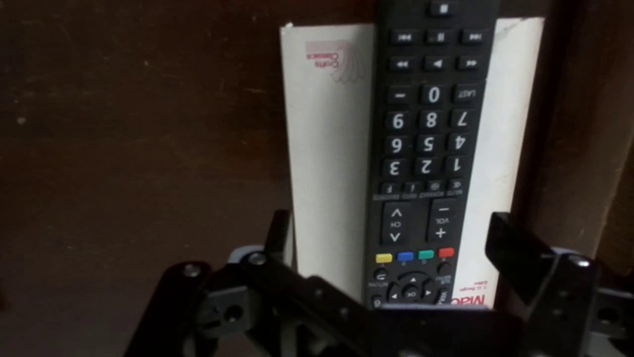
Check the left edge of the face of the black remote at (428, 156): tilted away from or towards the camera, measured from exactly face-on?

Towards the camera

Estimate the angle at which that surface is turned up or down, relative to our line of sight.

19 deg down

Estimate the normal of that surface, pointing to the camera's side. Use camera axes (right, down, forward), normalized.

x=0.09, y=0.35, z=-0.93

